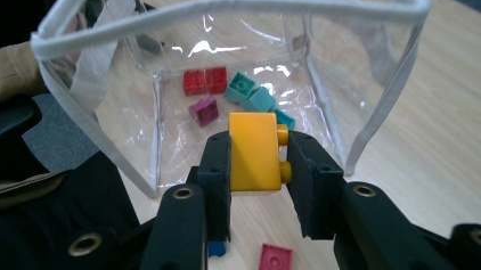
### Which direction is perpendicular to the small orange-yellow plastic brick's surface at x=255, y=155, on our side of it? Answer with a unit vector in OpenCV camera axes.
x=-0.04, y=-0.37, z=-0.93

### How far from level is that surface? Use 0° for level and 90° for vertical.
7°.

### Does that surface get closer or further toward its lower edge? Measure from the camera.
Closer.

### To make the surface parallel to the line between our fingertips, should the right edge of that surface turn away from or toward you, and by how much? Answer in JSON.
{"turn": "away", "degrees": 3}

